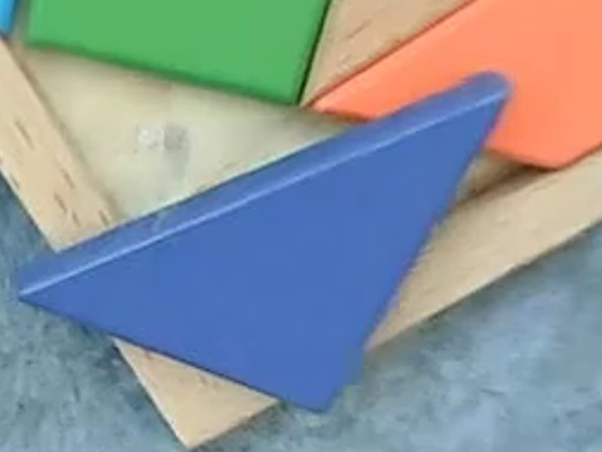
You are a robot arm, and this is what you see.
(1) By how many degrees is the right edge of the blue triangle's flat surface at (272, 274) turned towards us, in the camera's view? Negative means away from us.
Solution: -8
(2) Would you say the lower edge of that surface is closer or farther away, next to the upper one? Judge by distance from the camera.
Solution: Farther away.
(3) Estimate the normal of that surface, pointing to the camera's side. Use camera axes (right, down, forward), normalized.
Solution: (0.15, 0.41, -0.90)
